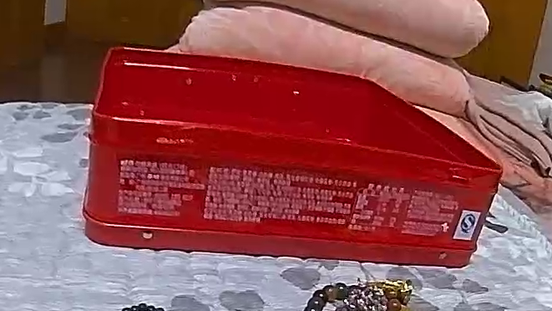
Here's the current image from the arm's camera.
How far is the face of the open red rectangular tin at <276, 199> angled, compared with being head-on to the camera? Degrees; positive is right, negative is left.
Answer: 16
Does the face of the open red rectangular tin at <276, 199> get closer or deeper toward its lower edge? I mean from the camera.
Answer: deeper
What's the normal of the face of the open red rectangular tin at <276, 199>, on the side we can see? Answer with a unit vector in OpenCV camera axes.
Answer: (0.24, 0.34, -0.91)
